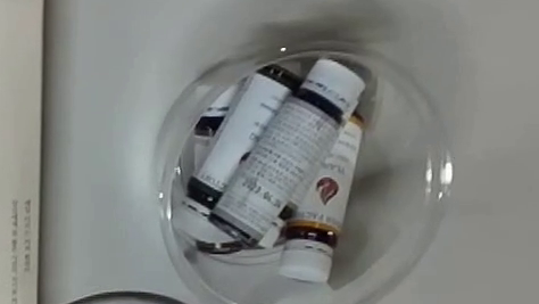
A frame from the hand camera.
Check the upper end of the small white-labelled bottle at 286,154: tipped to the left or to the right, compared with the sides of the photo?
to the right

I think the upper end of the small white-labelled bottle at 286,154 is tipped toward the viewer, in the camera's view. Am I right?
no

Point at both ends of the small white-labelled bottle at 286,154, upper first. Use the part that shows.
345,67 and 231,235

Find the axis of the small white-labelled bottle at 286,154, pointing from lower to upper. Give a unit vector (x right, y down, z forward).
x=0.53, y=-0.83, z=0.16

